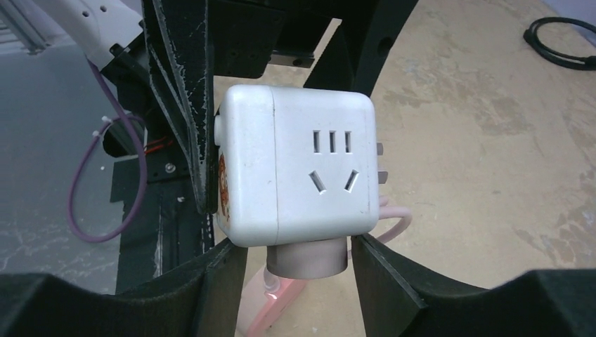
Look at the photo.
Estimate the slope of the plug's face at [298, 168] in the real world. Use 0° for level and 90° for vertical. 34 degrees.
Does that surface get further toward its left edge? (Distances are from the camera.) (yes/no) No.
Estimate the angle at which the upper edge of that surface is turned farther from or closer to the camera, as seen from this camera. Farther by 6 degrees.
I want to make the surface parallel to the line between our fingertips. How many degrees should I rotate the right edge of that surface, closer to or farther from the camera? Turn it closer to the camera by 21 degrees.
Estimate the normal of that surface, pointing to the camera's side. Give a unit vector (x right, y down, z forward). [0.34, -0.10, -0.94]
